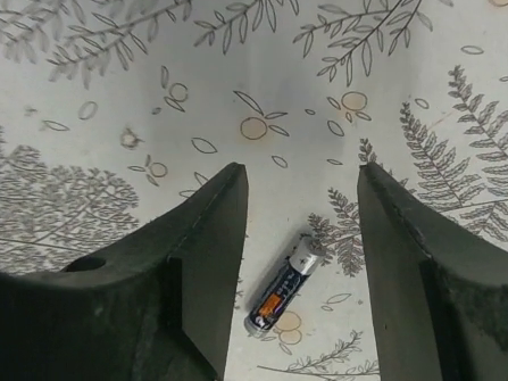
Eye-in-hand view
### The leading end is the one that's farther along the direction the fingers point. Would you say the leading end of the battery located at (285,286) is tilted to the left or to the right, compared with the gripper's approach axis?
to the right

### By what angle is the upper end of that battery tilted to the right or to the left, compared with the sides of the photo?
35° to the right

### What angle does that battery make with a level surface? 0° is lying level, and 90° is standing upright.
13°

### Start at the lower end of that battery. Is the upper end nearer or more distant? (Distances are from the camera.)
nearer

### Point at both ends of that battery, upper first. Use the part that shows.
(317,240) and (251,334)

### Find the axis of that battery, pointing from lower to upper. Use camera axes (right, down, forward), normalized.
(0.56, -0.80, -0.22)

